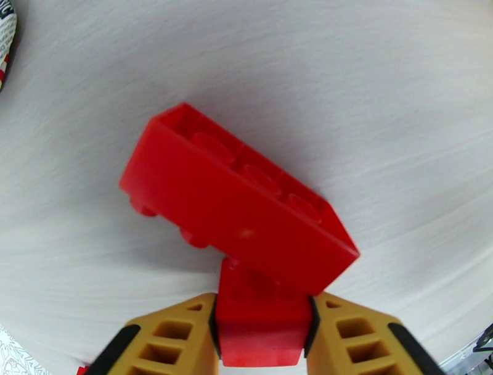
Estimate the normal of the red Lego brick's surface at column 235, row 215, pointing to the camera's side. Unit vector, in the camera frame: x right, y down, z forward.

(0.03, 0.37, -0.93)

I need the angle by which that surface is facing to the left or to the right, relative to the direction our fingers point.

To the right by 3 degrees.

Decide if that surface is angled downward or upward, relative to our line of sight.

Downward.

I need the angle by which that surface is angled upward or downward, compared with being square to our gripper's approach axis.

Upward by 6 degrees.

